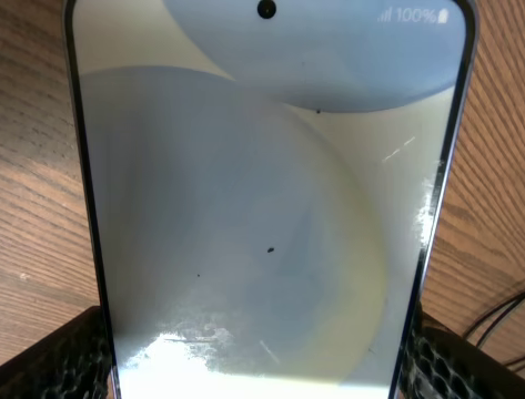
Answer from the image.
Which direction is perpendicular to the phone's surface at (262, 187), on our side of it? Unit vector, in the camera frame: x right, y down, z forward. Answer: (-0.01, 0.36, -0.93)
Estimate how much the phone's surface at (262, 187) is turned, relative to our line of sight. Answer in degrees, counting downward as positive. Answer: 19
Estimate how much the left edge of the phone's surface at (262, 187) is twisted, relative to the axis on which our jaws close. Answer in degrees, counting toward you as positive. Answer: 0
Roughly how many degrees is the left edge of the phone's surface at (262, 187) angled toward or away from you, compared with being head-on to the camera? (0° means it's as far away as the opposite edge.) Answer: Away by 1 degree.
